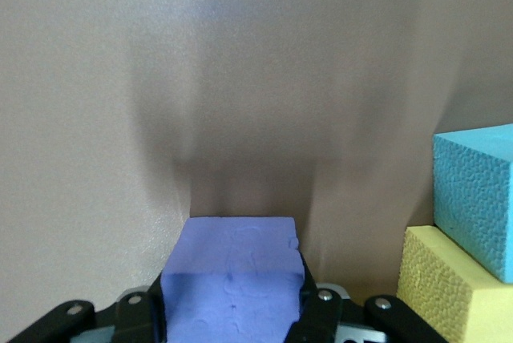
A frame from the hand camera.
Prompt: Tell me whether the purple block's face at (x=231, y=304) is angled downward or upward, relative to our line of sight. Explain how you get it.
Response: Normal (right, down, forward): [0.01, 0.21, -0.98]
Result: Downward

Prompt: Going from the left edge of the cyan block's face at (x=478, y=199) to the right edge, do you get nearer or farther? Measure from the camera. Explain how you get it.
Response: Normal (right, down, forward): [-0.99, 0.12, 0.04]
Result: Nearer

